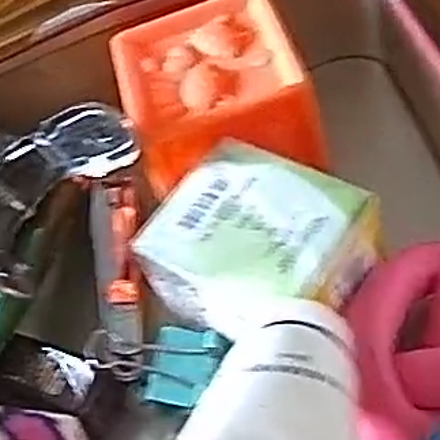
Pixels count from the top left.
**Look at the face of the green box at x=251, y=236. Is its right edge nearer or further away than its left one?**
Nearer

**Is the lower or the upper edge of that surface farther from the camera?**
Upper

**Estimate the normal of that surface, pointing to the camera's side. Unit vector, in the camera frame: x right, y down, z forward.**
x=-0.26, y=-0.56, z=-0.78

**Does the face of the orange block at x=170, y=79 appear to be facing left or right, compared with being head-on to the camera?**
Left

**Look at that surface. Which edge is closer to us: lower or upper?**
Lower

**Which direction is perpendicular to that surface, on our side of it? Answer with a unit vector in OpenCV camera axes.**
x=-0.19, y=-0.54, z=-0.82

